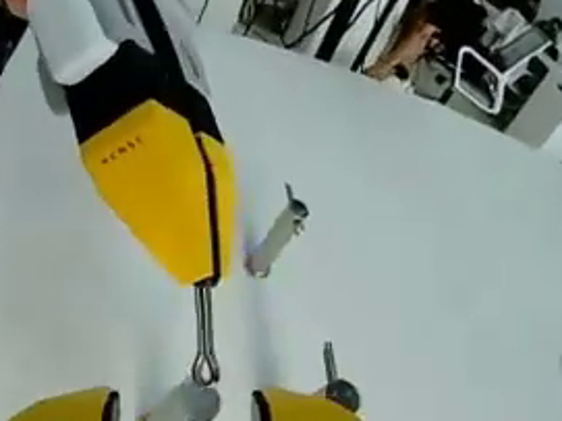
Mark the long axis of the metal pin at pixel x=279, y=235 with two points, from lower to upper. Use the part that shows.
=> x=252, y=273 and x=306, y=197
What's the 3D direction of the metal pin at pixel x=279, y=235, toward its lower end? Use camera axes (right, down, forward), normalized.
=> (-0.42, 0.64, 0.65)
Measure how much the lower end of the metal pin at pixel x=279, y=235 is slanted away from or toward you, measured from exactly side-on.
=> away from me by 44 degrees
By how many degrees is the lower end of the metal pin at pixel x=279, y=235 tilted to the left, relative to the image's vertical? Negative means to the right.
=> 35
